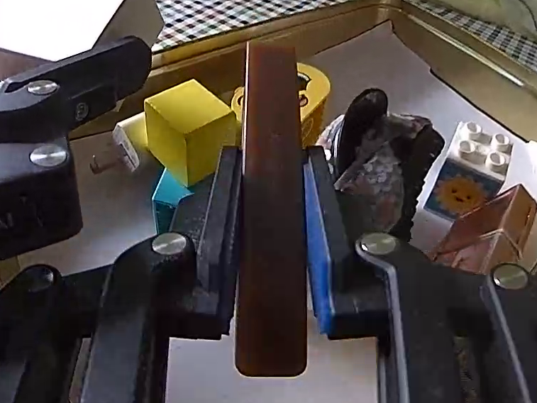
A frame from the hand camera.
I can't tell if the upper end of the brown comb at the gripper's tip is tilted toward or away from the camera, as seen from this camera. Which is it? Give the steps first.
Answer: Ends: upper column 269, row 42; lower column 274, row 376
Axis, lower to upper (right, down, forward): (-0.01, -0.93, 0.36)
Result: away from the camera
